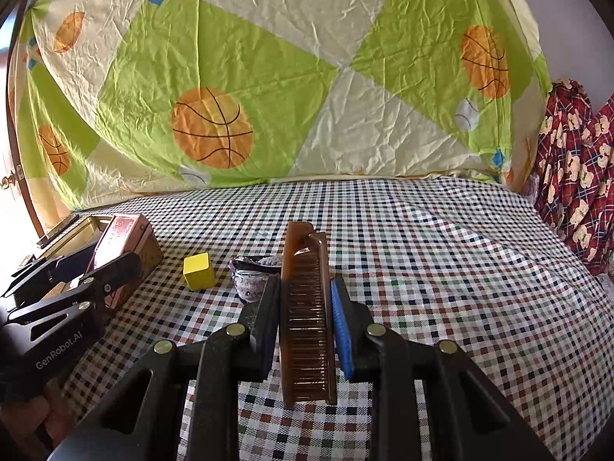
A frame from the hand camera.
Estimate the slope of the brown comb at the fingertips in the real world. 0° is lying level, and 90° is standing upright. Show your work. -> Ends: upper x=305, y=221; lower x=309, y=408
Axis, lower to upper (right, down, forward): (-0.02, -0.81, 0.59)
Up: (-0.07, -0.84, -0.54)
Result: 22 degrees.
